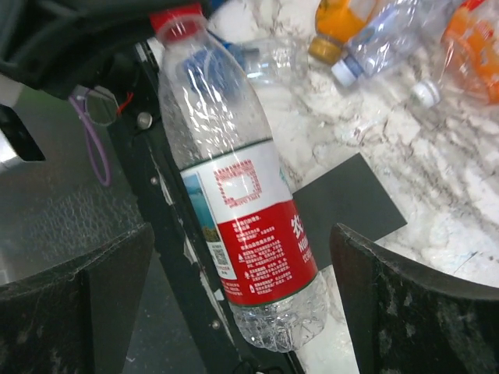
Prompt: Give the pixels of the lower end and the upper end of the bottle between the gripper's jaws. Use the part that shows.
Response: (293, 350) and (173, 8)

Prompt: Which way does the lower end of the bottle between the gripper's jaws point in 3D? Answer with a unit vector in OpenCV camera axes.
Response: (0.33, 0.94, 0.01)

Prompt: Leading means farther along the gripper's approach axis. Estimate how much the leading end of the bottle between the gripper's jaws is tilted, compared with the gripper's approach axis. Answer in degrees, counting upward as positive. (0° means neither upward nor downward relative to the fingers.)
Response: 42

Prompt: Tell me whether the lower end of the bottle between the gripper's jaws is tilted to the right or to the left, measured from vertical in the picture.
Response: right

